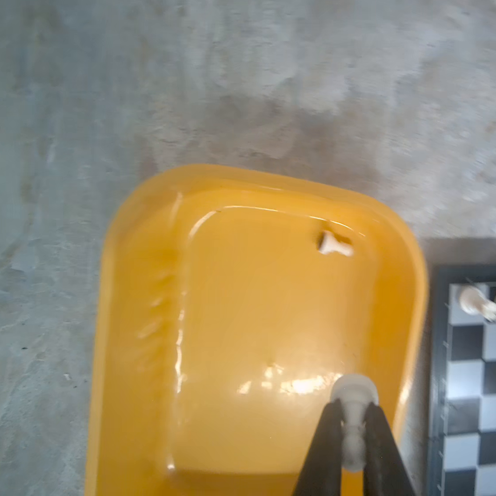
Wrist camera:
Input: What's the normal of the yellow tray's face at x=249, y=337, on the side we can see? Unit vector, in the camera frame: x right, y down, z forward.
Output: (-0.18, 0.15, -0.97)
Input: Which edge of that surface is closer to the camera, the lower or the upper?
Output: Upper
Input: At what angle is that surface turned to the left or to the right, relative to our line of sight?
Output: 10° left
